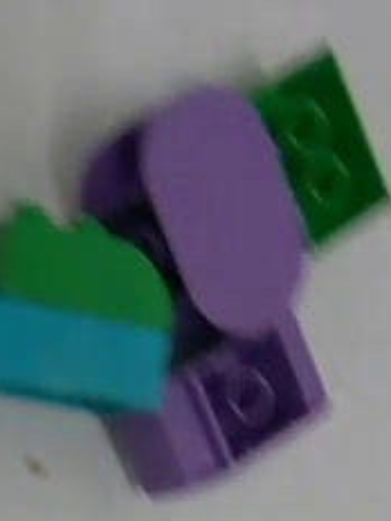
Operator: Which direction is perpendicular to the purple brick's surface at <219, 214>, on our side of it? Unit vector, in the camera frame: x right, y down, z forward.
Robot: [0.59, -0.18, -0.79]
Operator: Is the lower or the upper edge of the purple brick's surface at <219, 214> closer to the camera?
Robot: The lower edge
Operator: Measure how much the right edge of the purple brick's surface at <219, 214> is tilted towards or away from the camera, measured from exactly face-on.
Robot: Away from the camera by 38 degrees
